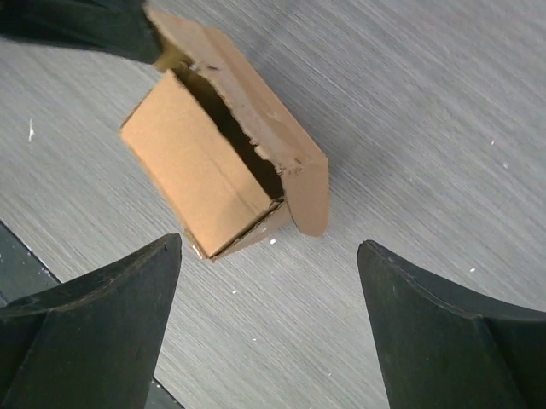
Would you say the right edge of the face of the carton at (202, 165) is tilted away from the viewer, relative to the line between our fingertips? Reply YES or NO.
NO
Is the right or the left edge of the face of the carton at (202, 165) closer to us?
the right edge
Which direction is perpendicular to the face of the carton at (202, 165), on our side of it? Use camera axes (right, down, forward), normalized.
x=-0.34, y=0.11, z=-0.93
